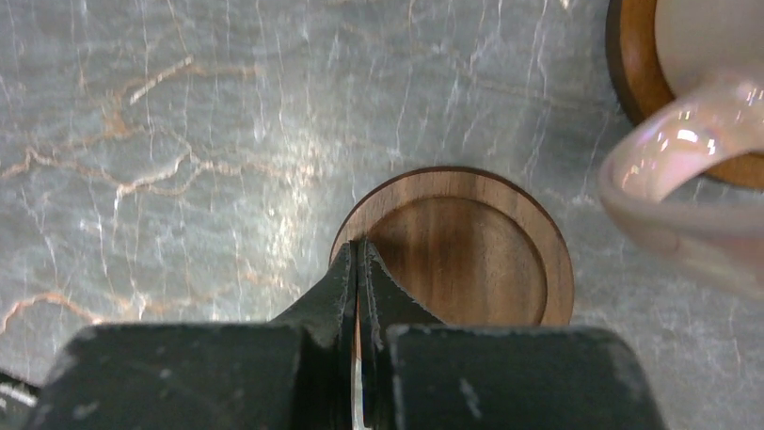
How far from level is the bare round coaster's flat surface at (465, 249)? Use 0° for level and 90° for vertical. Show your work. Normal (right, down, forward): (-0.12, 0.23, -0.97)
Up: (-0.12, 0.15, -0.98)
Result: 4 degrees
